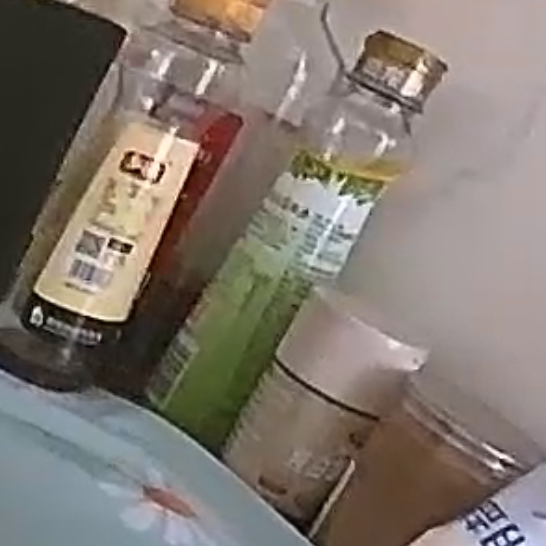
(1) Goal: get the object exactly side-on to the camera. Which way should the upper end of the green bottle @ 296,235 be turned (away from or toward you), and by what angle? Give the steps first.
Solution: Ends: upper 421,48; lower 176,430
Axis, lower to upper (right, down, forward): (0.51, -0.86, -0.03)
Result: 0 degrees
